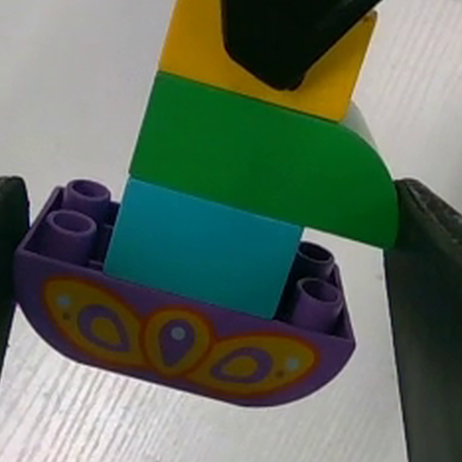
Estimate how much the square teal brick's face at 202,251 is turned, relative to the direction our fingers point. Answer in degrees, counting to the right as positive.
-4
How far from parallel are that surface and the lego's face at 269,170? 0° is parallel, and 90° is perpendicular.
1 deg.
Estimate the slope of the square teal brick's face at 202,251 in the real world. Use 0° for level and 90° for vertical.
35 deg.
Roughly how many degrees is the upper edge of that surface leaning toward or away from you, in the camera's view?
28 deg toward me.
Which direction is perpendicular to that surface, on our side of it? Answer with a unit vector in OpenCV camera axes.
x=-0.06, y=0.45, z=-0.89
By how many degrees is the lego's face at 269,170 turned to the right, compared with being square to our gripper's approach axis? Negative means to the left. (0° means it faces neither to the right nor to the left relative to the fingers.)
-3
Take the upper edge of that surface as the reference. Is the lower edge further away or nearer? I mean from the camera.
Further away.
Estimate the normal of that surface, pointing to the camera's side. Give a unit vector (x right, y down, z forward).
x=-0.05, y=0.46, z=-0.89
